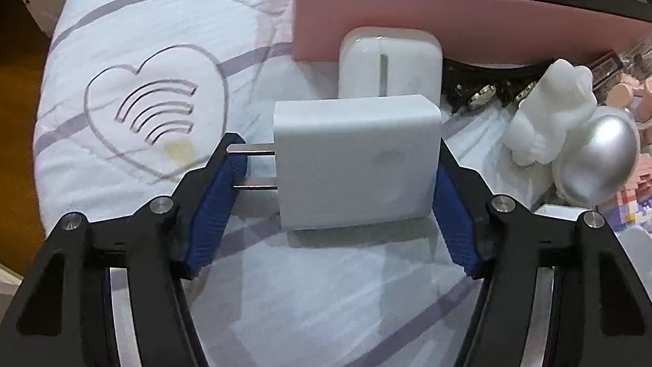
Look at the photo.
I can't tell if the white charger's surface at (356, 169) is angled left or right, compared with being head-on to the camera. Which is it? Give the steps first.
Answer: Normal (right, down, forward): x=0.10, y=0.53, z=-0.85
Result: Right
